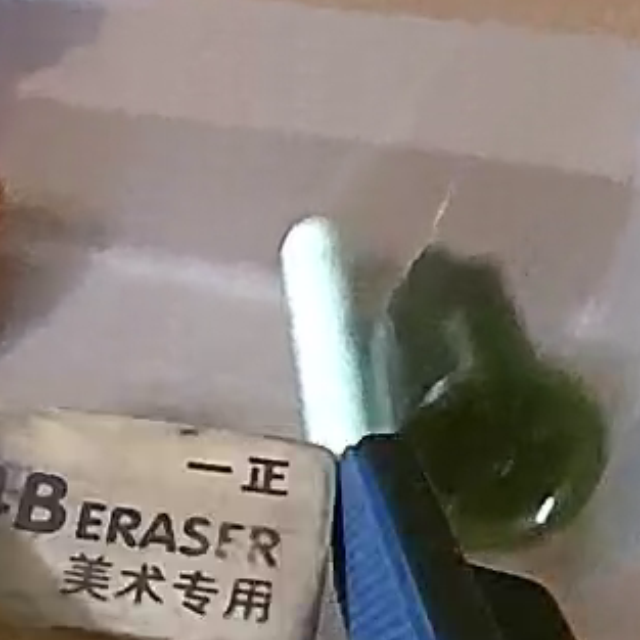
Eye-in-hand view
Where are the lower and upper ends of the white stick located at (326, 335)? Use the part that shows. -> (346, 452) and (304, 218)
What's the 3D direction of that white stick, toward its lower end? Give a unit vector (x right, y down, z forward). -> [0.12, 0.66, -0.74]
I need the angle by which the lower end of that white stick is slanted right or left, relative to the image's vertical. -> 10 degrees right
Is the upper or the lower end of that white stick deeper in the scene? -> the upper end
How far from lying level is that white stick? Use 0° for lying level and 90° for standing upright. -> 1 degree
